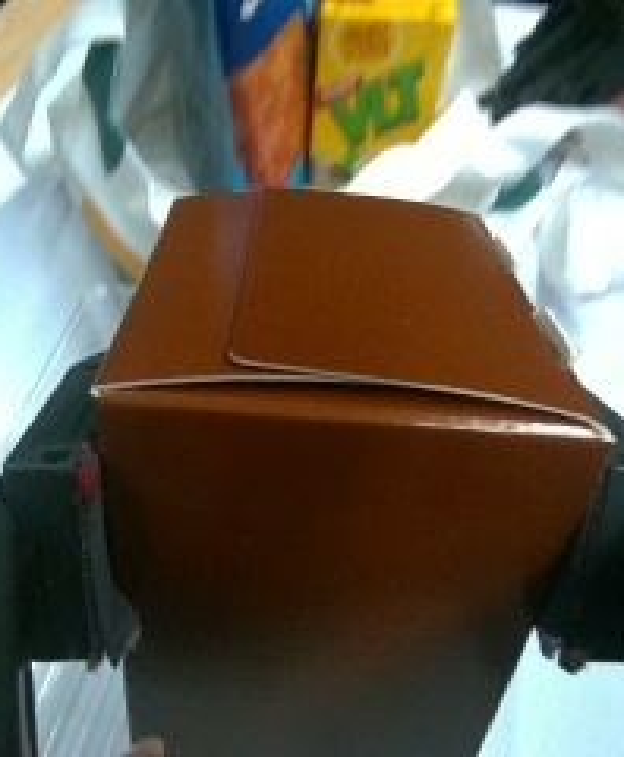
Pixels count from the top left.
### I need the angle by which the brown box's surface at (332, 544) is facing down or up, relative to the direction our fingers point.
13° down.

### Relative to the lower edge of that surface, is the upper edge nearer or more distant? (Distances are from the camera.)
Nearer.

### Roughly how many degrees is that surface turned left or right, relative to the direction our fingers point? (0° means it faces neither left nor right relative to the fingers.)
3° left.

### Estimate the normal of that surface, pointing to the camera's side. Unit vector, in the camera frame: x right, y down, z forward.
(0.03, 0.51, -0.86)

